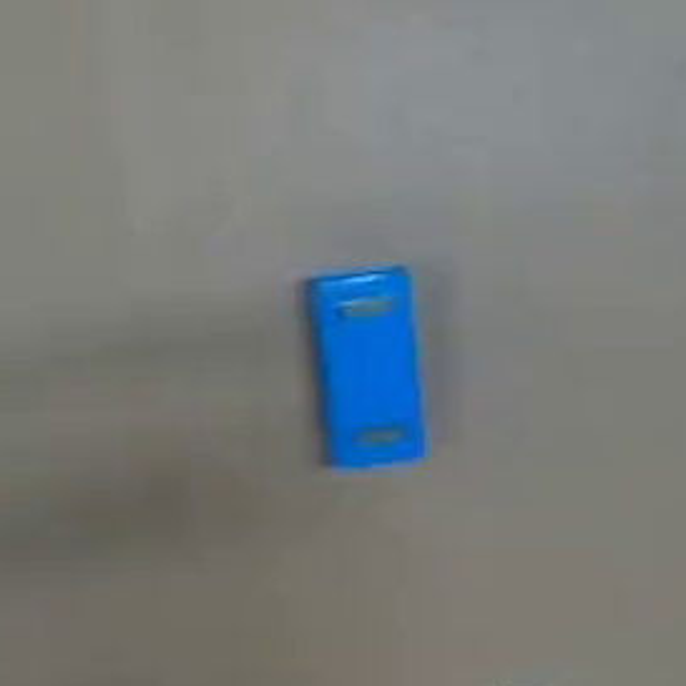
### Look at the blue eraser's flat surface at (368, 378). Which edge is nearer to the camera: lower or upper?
The upper edge.

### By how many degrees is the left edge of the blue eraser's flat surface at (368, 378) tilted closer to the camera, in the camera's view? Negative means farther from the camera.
6

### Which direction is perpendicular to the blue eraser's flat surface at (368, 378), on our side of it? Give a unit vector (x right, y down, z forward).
(0.07, 0.13, -0.99)

